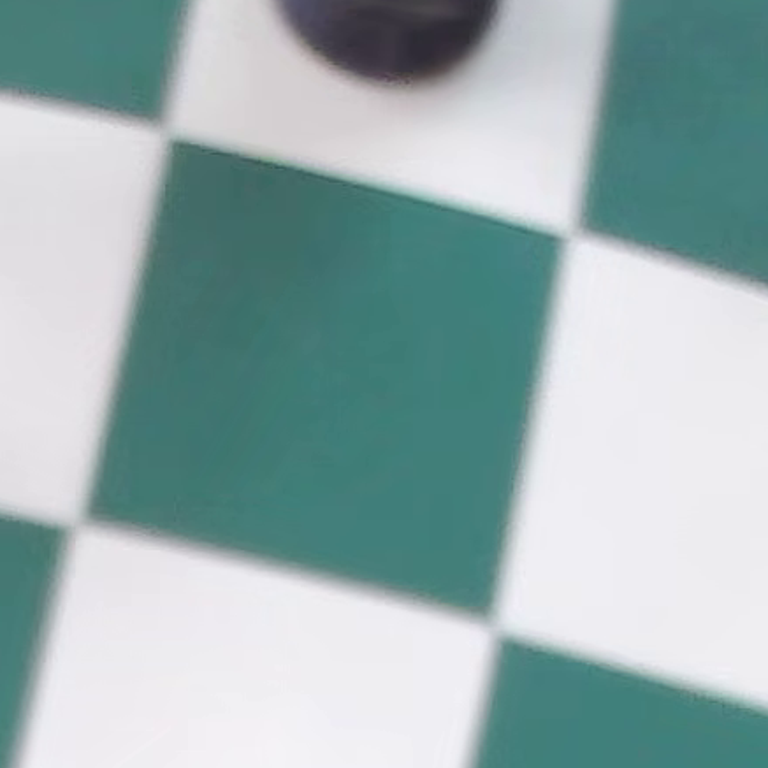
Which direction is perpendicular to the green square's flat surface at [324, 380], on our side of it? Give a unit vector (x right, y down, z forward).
(0.10, -0.18, -0.98)
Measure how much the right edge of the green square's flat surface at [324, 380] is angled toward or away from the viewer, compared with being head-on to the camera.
4° away.
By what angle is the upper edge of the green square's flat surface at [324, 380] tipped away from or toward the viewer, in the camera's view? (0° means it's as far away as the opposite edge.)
10° away.
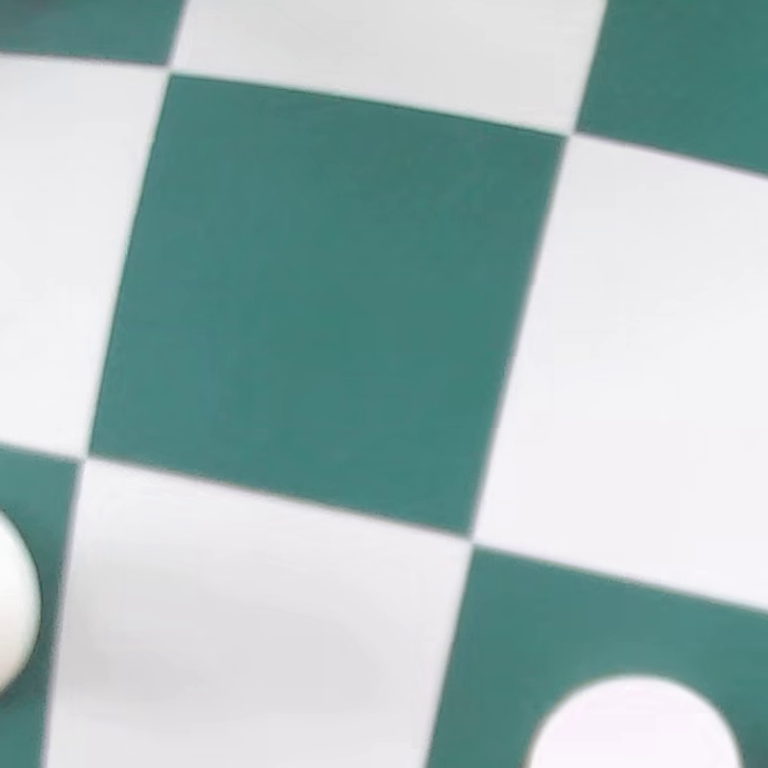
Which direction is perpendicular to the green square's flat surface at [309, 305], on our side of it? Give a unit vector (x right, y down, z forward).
(-0.16, 0.08, -0.98)
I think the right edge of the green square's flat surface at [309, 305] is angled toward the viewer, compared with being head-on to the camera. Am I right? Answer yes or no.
Yes.
